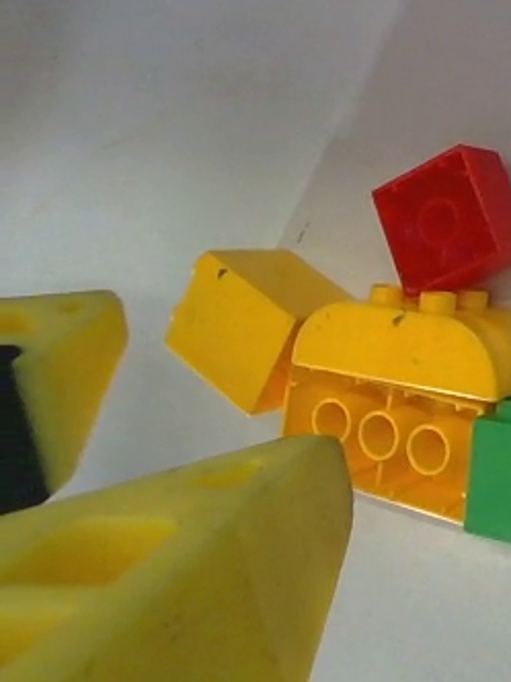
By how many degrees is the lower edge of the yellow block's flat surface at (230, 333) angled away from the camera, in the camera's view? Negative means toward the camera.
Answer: 6
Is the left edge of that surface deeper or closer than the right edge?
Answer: Deeper
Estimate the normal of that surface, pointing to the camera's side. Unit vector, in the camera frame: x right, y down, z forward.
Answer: [-0.71, 0.09, -0.70]
